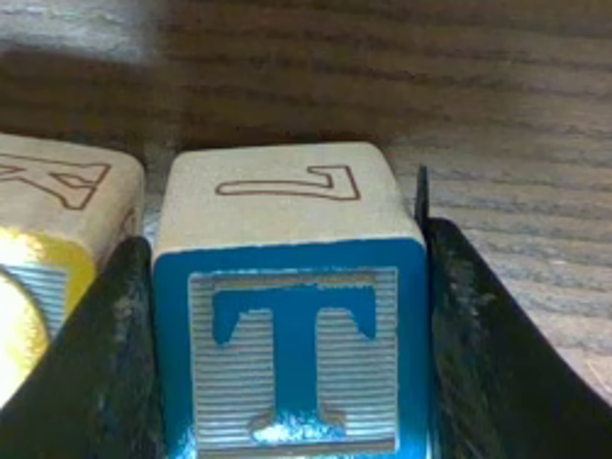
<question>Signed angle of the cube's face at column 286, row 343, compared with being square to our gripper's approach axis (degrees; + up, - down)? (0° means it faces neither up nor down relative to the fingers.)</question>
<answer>24</answer>
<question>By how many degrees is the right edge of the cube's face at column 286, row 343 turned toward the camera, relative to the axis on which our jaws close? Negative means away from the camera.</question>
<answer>-2</answer>
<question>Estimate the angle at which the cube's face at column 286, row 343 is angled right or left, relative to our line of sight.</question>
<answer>3 deg right</answer>
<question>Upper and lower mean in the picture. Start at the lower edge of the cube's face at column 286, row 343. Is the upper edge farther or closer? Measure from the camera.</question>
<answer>Closer</answer>
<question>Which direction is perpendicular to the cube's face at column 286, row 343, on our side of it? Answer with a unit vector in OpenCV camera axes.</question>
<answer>x=0.07, y=0.28, z=-0.96</answer>
